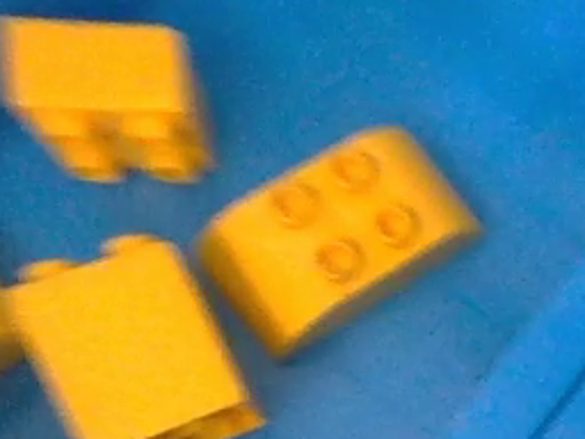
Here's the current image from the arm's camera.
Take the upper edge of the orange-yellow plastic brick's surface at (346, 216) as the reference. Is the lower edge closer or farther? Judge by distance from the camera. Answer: Closer
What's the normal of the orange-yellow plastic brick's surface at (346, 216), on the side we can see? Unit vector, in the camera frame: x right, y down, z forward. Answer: [-0.05, -0.32, -0.95]
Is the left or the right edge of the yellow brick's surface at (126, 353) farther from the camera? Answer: Left
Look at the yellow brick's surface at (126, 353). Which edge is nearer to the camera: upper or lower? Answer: Lower
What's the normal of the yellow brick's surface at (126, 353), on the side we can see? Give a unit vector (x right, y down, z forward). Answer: [-0.09, -0.37, -0.93]
